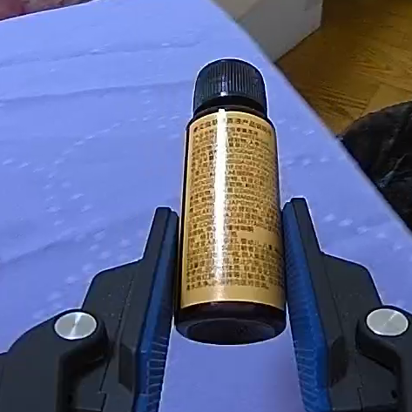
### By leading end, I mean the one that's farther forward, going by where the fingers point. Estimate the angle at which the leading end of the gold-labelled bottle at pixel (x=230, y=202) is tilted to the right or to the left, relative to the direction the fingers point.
0°

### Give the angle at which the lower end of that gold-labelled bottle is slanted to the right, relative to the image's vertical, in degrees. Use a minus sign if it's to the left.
0

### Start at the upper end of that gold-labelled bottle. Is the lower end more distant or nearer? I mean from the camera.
nearer

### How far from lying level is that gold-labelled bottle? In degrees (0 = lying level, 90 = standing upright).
6°

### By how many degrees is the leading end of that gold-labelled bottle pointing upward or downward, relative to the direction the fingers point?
29° upward

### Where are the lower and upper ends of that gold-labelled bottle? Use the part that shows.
(x=231, y=343) and (x=229, y=59)

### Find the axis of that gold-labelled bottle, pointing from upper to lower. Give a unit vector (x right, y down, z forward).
[-0.02, 0.84, -0.55]

